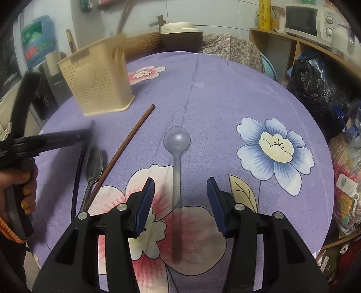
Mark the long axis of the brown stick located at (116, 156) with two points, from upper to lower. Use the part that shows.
(154, 105) and (84, 211)
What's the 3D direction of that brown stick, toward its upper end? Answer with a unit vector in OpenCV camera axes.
[0.32, -0.74, 0.58]
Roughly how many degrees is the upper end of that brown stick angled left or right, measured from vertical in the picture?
right by 33°
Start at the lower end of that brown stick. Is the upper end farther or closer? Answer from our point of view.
farther
